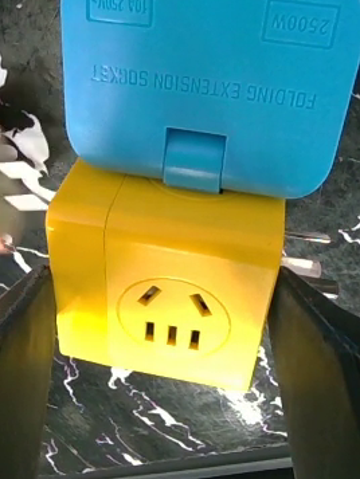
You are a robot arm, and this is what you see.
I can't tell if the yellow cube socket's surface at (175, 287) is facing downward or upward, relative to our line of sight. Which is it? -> Down.
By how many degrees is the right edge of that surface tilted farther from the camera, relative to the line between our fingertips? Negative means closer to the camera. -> -10
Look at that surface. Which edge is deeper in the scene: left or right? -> Left.
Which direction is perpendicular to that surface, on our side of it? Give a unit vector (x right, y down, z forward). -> x=-0.17, y=0.60, z=-0.79
